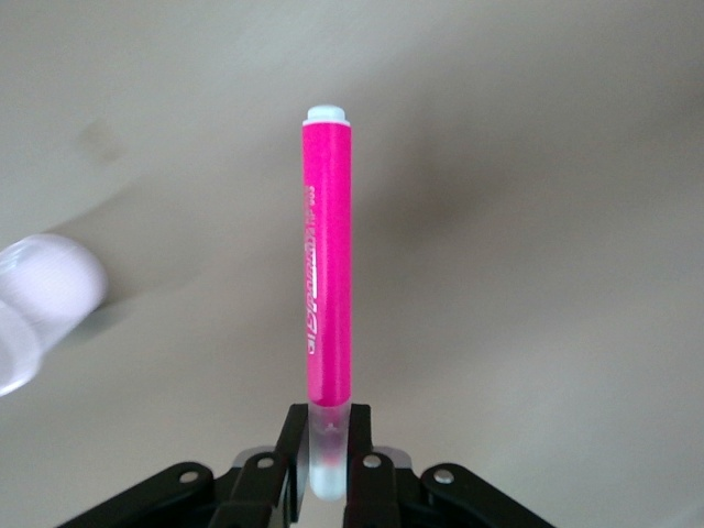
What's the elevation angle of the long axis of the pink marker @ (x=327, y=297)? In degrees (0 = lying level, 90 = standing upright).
12 degrees.
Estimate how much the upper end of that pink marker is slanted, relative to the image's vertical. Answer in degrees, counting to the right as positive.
-1
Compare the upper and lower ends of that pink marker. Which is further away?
Lower.
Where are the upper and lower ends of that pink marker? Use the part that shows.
(x=324, y=106) and (x=330, y=499)
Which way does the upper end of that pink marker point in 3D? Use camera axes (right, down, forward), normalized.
[0.00, -0.97, -0.24]
